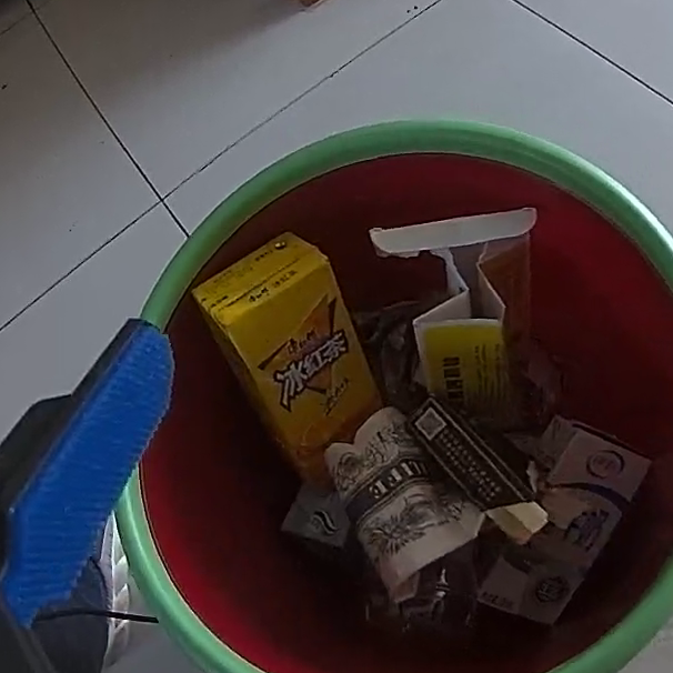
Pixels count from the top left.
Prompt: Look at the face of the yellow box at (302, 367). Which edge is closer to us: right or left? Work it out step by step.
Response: Normal (right, down, forward): (0.55, 0.46, -0.70)
Result: the left edge

